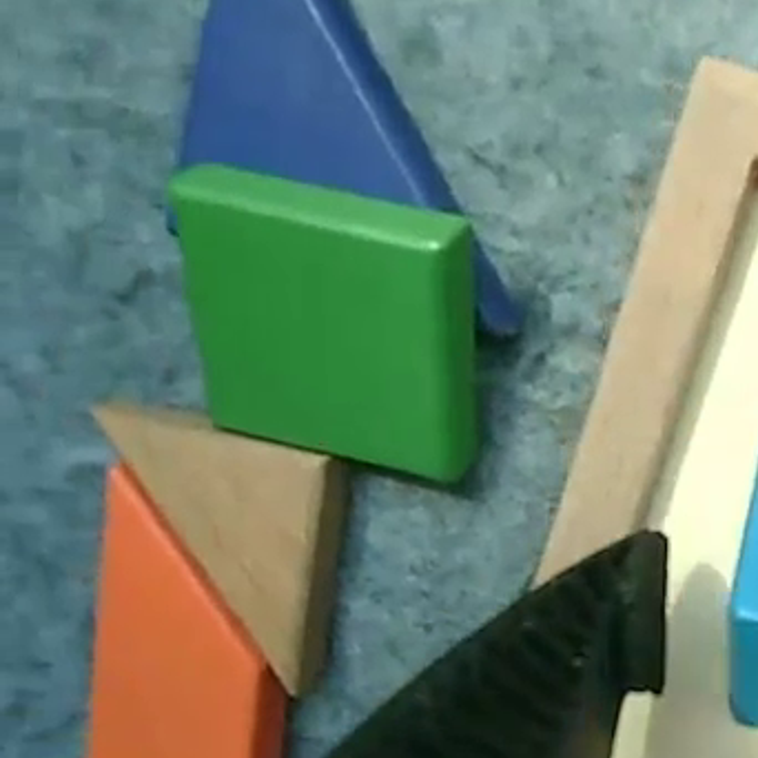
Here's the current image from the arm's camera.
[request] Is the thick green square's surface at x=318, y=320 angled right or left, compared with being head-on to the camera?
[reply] Left.
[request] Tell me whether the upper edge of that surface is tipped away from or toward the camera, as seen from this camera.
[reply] Toward.
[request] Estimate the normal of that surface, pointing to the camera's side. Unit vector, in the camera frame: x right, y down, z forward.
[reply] (-0.48, 0.47, -0.74)
